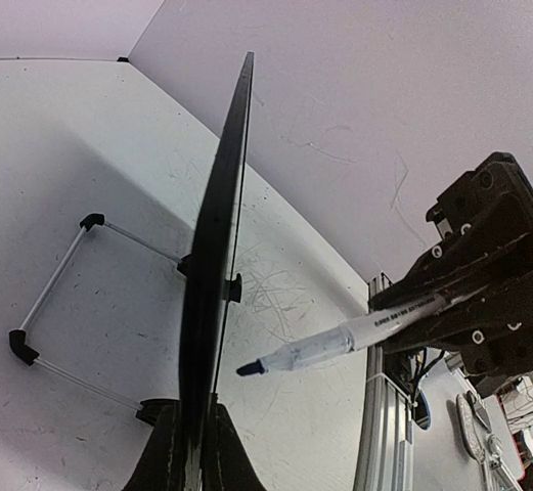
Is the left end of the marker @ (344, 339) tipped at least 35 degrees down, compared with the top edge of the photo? No.
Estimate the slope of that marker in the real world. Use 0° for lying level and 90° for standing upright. 35 degrees.
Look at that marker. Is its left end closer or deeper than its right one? Closer.
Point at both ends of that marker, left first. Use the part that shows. (237, 373) and (448, 296)
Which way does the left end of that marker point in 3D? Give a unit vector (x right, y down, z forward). (-0.92, 0.20, -0.34)
